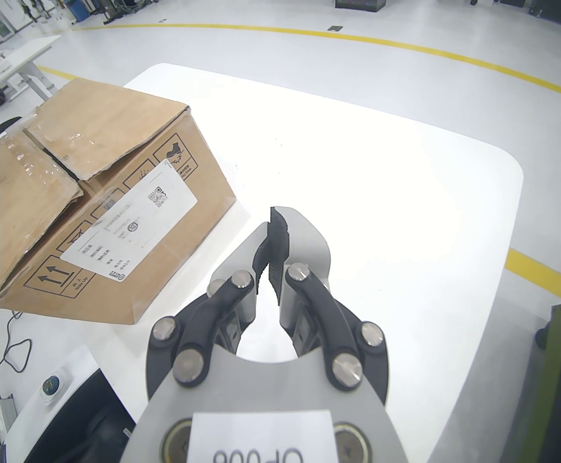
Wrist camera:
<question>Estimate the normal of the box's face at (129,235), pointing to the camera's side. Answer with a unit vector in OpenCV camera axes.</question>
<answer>[0.83, 0.42, -0.36]</answer>
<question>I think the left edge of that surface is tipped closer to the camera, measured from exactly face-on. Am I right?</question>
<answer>Yes.</answer>
